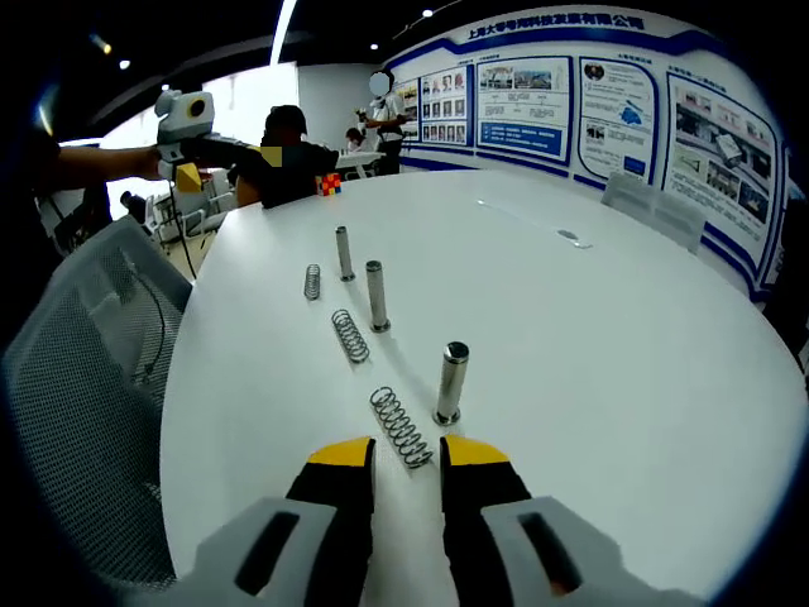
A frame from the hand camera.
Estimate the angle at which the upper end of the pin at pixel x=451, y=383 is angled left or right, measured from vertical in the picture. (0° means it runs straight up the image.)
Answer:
right by 8 degrees
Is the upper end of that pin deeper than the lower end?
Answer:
nope
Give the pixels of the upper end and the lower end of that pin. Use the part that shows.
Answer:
x=457, y=341 and x=445, y=426
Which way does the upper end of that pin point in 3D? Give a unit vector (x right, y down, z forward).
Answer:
[-0.04, -0.81, -0.59]
